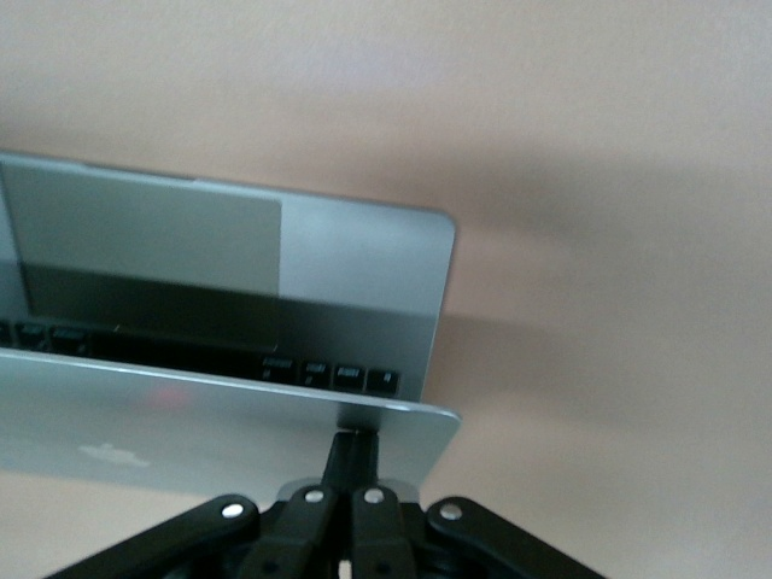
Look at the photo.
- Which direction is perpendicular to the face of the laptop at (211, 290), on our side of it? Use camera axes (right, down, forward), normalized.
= x=-0.03, y=0.41, z=-0.91
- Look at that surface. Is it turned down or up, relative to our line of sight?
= down
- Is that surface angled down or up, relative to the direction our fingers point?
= down
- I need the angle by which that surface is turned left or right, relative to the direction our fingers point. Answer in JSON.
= {"direction": "left", "degrees": 3}
